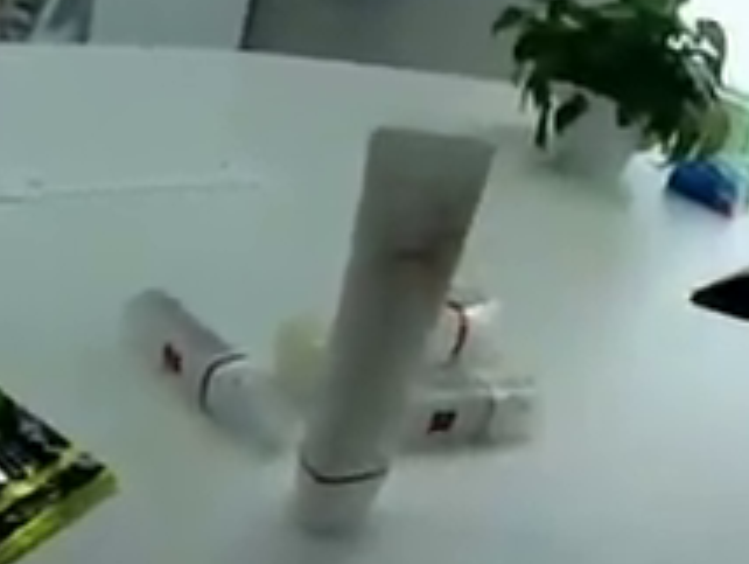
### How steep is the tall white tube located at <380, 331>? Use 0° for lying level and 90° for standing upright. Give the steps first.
Ends: lower <320, 532>; upper <437, 128>
Axis, upper to lower (right, down, forward): [-0.24, 0.88, 0.40]
Up: [0.25, -0.87, -0.42]
Result: 89°.

